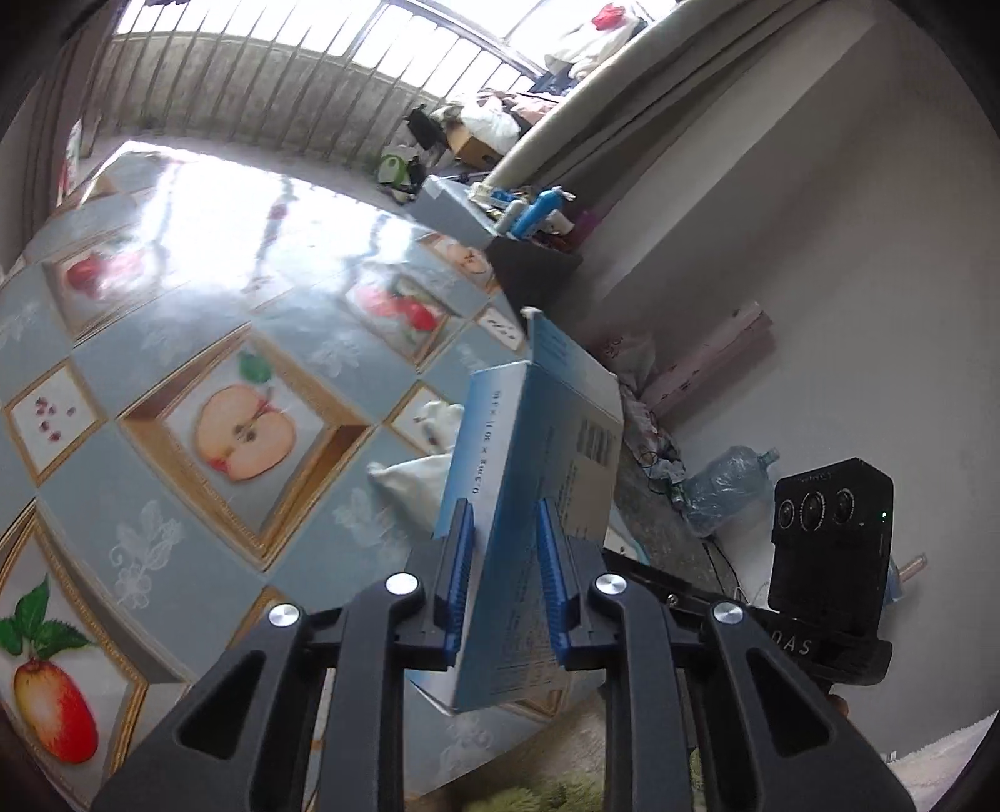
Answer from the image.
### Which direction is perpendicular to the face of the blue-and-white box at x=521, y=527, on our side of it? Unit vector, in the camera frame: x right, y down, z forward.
x=0.68, y=-0.17, z=-0.71

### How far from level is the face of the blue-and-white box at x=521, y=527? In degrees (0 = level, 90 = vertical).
26°

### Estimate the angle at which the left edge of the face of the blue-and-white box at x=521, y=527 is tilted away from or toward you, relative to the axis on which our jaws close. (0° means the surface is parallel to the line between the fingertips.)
Toward me by 42°

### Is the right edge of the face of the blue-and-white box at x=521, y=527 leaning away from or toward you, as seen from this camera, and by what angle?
Away from me by 46°

